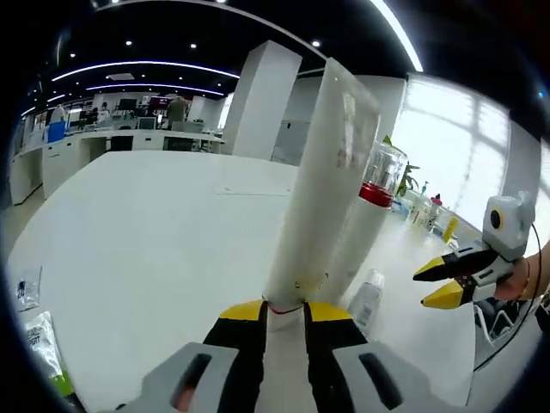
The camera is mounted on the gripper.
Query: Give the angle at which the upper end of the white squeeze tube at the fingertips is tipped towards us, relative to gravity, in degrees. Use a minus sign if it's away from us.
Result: -1
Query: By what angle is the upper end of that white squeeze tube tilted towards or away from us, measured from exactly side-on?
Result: towards by 17°
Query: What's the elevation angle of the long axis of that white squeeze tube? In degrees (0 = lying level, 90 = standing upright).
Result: 88°
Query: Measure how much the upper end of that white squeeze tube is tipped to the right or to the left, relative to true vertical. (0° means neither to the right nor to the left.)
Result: left by 2°
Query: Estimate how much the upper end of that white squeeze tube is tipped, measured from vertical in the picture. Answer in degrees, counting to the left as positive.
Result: -17
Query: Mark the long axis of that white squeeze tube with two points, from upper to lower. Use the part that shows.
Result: (357, 65) and (280, 313)
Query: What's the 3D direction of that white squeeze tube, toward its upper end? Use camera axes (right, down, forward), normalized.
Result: [0.22, -0.92, -0.33]
